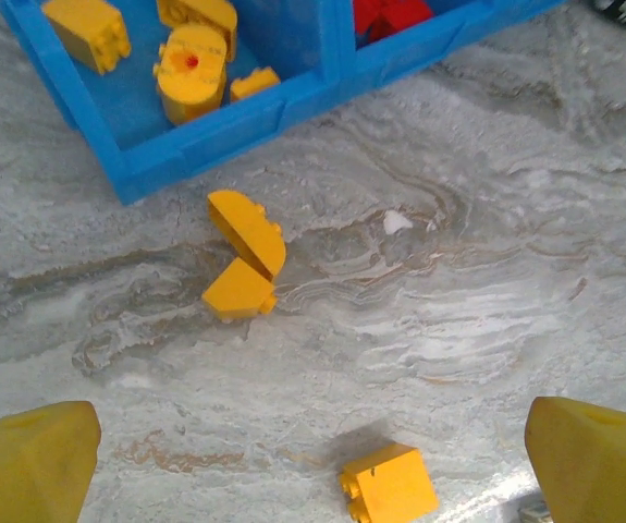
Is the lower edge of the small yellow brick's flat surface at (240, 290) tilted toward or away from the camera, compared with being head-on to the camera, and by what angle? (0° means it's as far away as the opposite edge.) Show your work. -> Normal (right, down, forward): x=0.20, y=-0.24, z=-0.95
Result: toward by 10°
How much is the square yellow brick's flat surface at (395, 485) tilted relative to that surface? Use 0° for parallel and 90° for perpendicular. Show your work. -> Normal (right, down, forward): x=0.19, y=-0.28, z=-0.94
Other normal: x=0.20, y=-0.24, z=-0.95
Result: 3°
